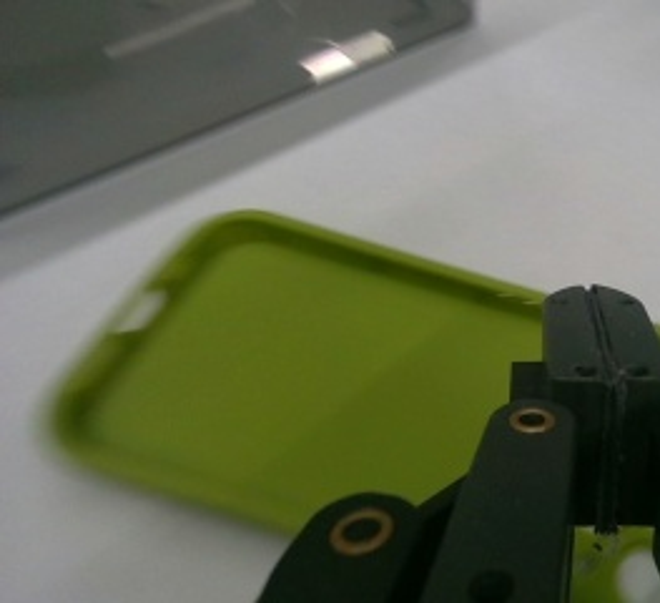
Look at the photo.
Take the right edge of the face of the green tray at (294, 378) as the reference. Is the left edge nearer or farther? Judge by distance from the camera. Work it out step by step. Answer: Normal (right, down, forward): [-0.16, -0.56, -0.81]
Result: farther
